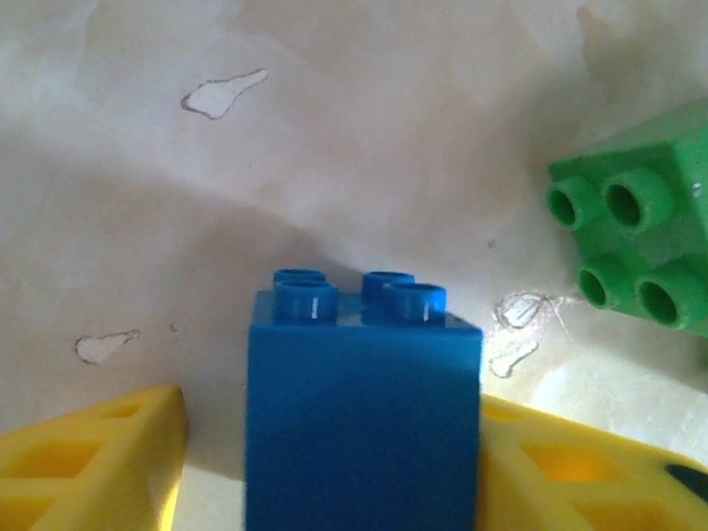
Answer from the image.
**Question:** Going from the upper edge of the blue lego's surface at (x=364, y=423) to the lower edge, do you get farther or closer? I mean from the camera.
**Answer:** farther

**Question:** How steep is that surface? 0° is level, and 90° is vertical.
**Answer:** 2°

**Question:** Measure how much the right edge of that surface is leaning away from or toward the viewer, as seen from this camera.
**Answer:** 10° away

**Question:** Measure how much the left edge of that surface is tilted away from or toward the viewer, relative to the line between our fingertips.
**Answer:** 3° toward

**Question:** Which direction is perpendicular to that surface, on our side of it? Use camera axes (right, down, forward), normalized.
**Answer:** x=0.14, y=0.13, z=-0.98

